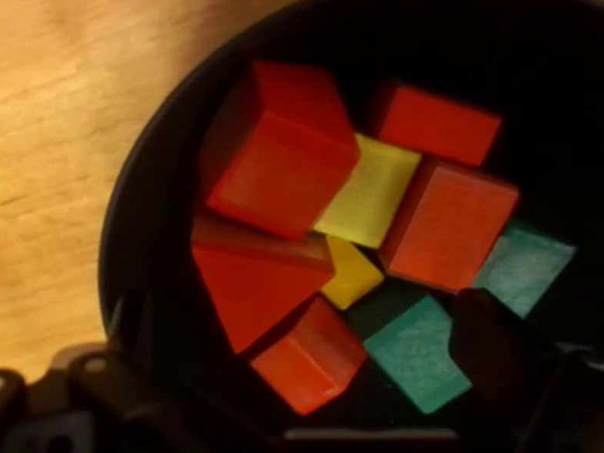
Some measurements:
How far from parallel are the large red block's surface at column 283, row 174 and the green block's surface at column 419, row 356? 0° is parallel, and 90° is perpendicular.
22°
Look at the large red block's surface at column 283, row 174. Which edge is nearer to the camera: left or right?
the left edge
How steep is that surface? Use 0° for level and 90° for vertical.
16°
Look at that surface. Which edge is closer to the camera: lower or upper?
the upper edge
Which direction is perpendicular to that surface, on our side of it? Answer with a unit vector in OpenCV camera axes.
x=0.15, y=0.58, z=-0.80
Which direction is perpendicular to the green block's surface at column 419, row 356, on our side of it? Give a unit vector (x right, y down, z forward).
x=0.06, y=0.26, z=-0.96
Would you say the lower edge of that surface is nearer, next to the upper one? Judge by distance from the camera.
no
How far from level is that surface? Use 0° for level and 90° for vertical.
6°
